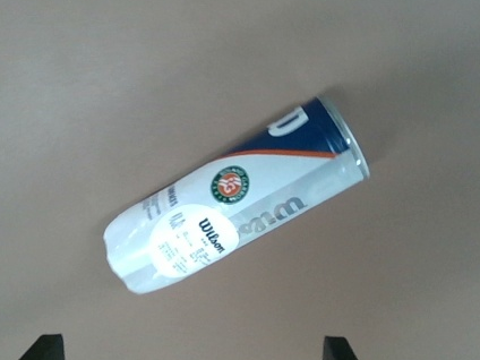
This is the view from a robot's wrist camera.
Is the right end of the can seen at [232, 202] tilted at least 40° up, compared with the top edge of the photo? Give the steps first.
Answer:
Ends: right [352, 134]; left [113, 270]
Result: no
